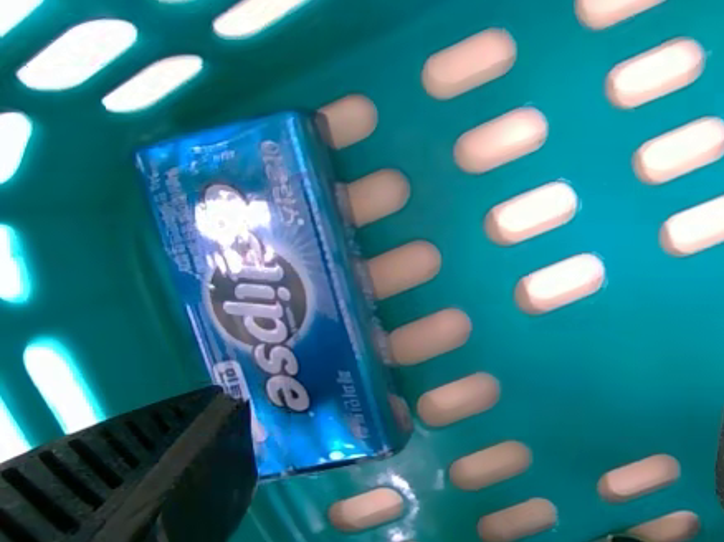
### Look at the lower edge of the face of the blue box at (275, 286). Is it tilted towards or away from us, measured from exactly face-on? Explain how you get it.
Normal (right, down, forward): (-0.32, 0.14, -0.94)
Result: away

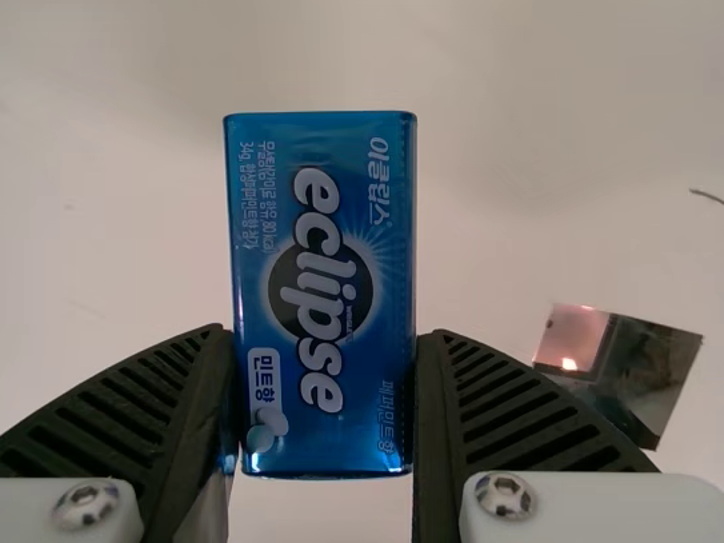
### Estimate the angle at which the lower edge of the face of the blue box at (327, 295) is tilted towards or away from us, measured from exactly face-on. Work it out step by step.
Normal (right, down, forward): (0.00, 0.11, -0.99)
Result: away by 9 degrees

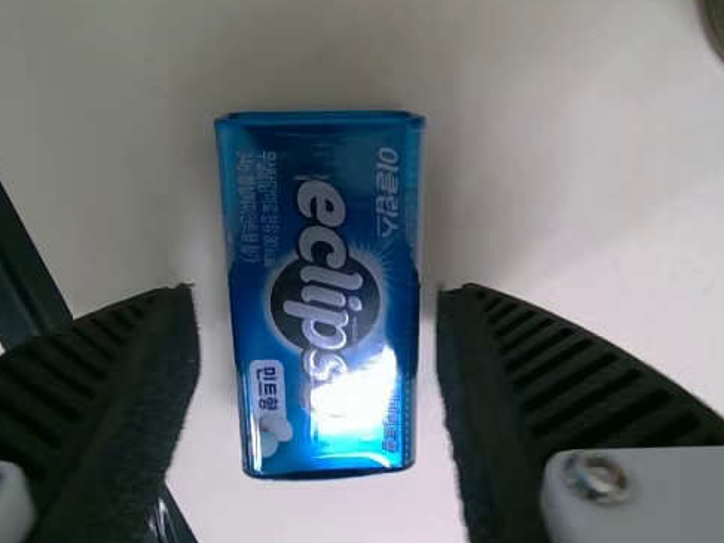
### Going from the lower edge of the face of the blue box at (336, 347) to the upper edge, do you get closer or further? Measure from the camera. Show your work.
Normal (right, down, forward): (0.07, 0.31, -0.95)
Result: closer

